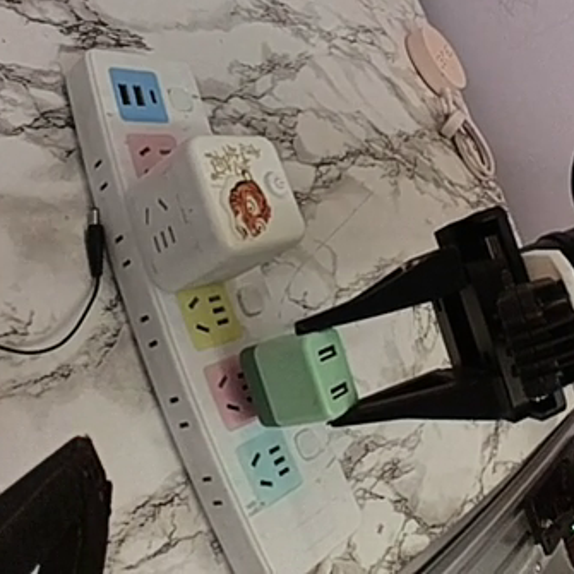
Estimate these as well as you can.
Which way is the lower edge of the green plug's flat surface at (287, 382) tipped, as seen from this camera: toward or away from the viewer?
Away from the viewer.
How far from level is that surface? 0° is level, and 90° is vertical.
89°.
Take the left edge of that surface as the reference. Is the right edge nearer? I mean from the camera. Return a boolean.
True
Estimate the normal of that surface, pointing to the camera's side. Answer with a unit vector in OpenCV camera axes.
x=-0.63, y=0.16, z=-0.76
